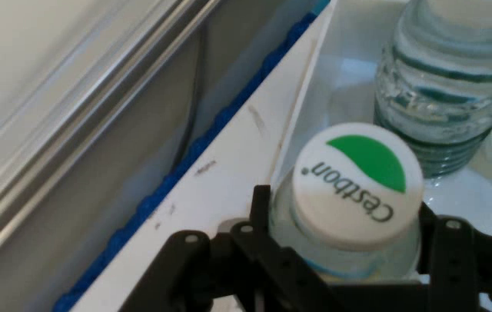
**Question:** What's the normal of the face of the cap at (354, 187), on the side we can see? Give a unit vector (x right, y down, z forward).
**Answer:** (-0.14, -0.51, -0.85)

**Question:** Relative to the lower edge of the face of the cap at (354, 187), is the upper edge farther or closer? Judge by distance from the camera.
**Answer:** Farther

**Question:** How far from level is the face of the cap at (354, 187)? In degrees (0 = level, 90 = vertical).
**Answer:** 13°

